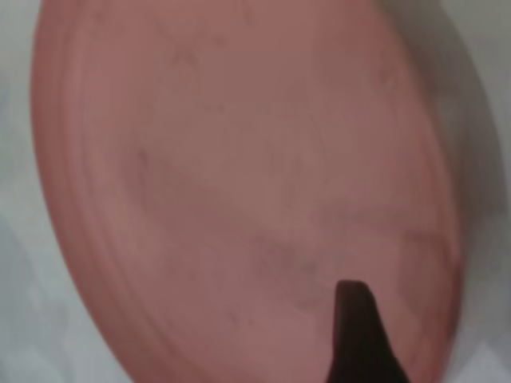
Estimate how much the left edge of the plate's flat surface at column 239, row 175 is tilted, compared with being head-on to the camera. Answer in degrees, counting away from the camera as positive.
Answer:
44
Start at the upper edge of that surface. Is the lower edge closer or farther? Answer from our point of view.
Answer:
farther
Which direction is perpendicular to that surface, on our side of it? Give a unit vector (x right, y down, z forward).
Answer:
[-0.65, 0.25, -0.72]
